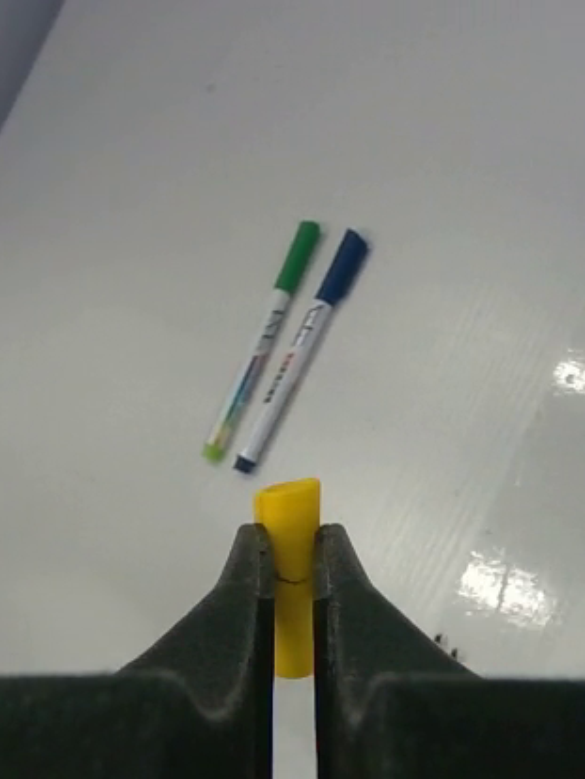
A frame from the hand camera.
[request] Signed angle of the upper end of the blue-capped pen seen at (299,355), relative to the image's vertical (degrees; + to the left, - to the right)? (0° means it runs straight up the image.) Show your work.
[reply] Ends: upper (359,234); lower (241,471)
Result: -27
